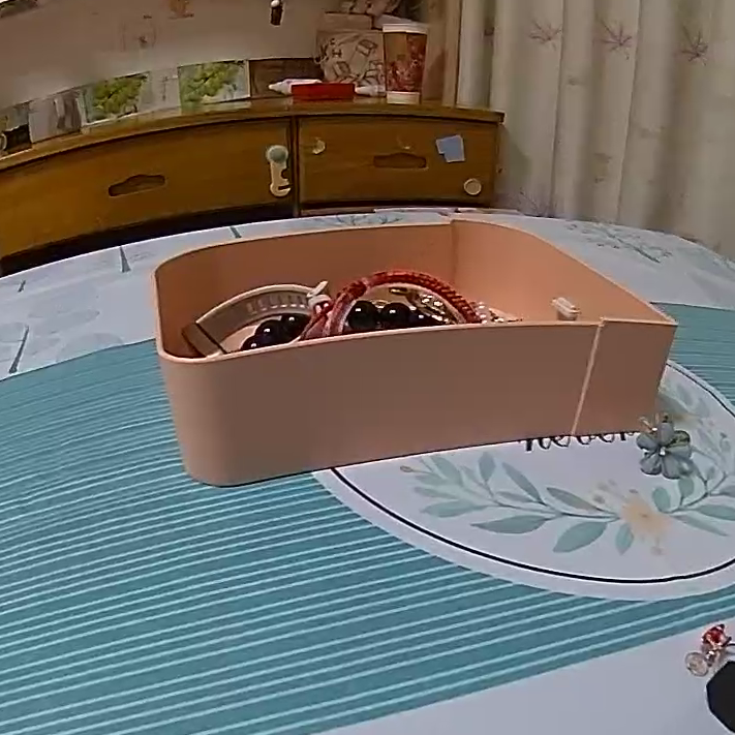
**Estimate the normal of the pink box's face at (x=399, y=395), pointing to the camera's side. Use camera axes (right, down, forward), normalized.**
x=0.29, y=0.44, z=-0.85

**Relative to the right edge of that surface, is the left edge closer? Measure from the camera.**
Yes

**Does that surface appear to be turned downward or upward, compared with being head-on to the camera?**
Downward

